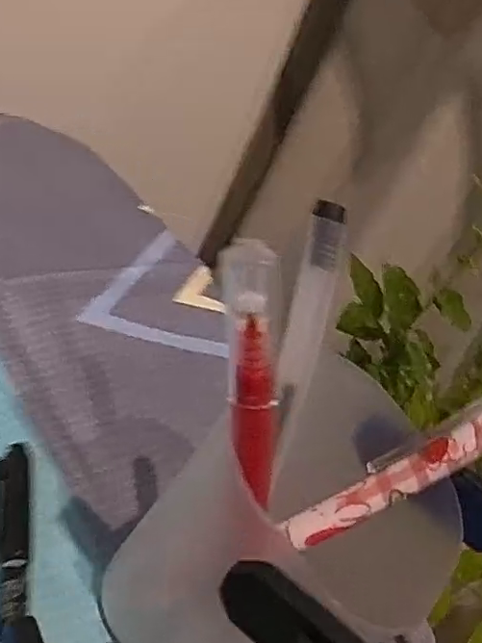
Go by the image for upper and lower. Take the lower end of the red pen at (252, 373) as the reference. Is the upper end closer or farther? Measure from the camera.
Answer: closer
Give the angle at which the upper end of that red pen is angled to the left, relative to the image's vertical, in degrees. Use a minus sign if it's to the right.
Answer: 3
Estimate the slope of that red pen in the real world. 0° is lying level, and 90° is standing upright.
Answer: 57°
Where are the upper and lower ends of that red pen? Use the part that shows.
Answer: (241, 239) and (253, 508)
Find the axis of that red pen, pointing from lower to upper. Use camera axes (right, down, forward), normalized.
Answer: [-0.05, -0.89, -0.45]
